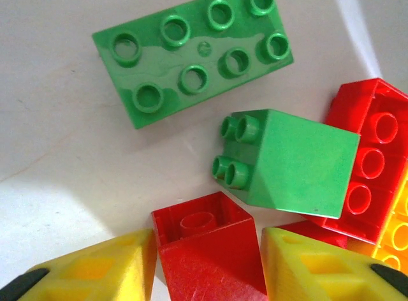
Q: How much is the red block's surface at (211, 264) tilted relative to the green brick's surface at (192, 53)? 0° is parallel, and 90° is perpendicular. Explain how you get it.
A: Normal (right, down, forward): [0.22, 0.04, -0.97]
Other normal: [0.26, 0.11, -0.96]
Result: 4°
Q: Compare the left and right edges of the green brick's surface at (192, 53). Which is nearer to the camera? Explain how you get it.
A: Normal (right, down, forward): [0.26, 0.11, -0.96]
Result: left
